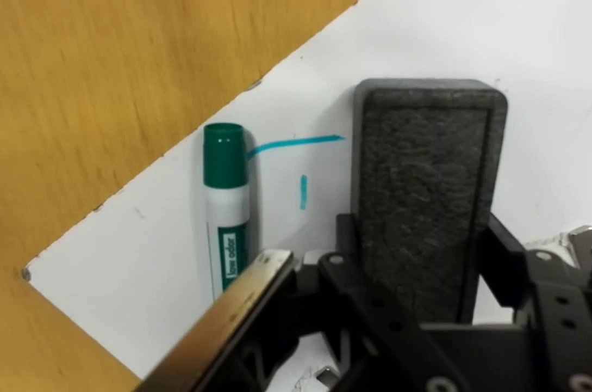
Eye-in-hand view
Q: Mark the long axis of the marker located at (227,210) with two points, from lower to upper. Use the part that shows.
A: (228,298) and (227,123)
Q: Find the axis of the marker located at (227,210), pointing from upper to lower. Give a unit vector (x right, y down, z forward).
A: x=-0.04, y=0.96, z=0.28
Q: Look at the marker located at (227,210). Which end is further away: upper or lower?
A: Lower
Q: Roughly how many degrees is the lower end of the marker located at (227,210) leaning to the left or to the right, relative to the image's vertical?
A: 0°
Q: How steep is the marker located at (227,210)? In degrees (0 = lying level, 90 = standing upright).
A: 5°
